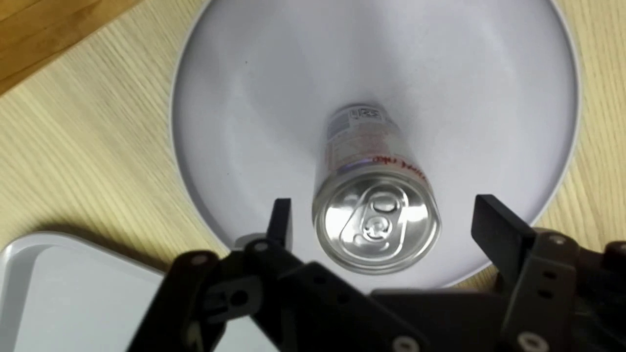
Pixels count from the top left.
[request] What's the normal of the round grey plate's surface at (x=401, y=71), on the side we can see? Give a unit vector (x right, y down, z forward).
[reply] x=-0.06, y=0.39, z=-0.92
